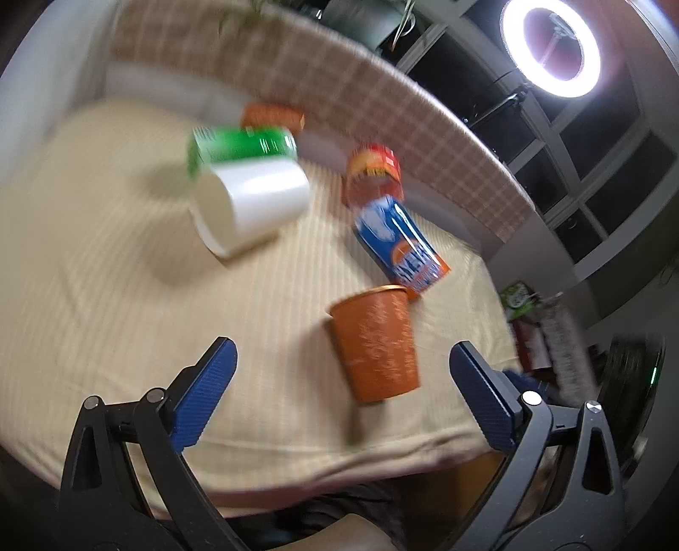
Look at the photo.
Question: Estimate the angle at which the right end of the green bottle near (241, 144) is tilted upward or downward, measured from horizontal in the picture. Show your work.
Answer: Ends: right (296, 140); left (186, 152)
Result: 6 deg upward

